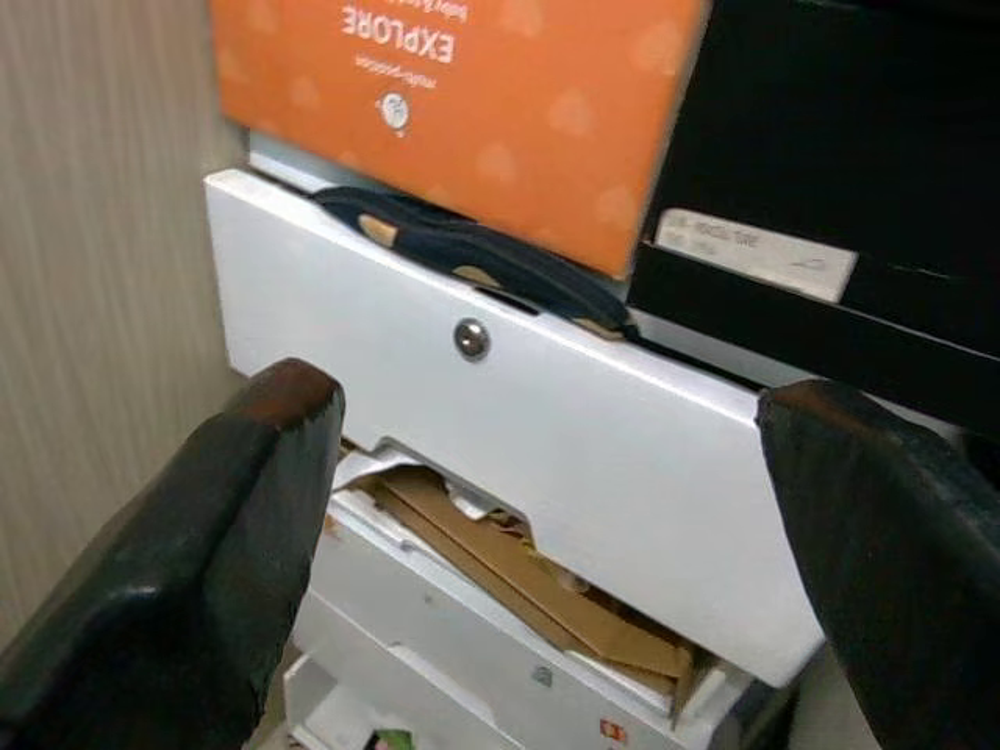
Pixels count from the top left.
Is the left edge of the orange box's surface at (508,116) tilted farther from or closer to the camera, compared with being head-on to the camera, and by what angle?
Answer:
30° farther
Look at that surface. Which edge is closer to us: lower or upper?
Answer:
upper
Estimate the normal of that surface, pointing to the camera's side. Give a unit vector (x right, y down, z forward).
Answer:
x=-0.51, y=0.50, z=-0.70
